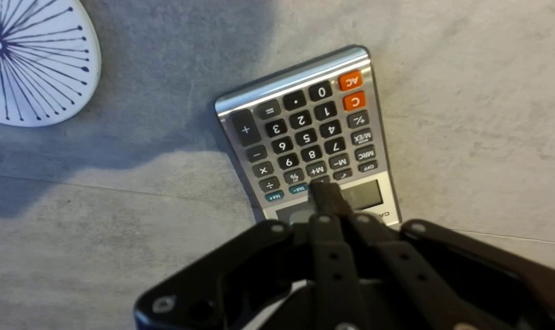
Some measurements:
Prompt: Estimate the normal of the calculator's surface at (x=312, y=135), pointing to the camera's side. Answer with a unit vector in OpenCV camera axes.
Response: x=0.10, y=0.55, z=-0.83

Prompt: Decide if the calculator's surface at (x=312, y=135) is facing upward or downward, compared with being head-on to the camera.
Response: down

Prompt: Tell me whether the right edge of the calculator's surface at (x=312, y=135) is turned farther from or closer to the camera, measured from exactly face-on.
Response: farther

